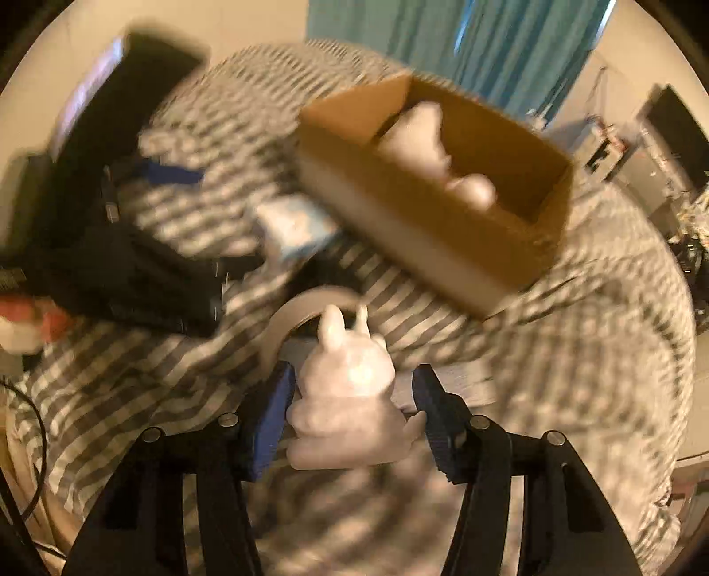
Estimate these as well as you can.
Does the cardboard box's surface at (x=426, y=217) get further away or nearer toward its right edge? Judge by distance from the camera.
Nearer
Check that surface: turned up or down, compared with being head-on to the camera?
Down
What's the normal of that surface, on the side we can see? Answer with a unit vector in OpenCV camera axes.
[-0.60, 0.66, -0.44]
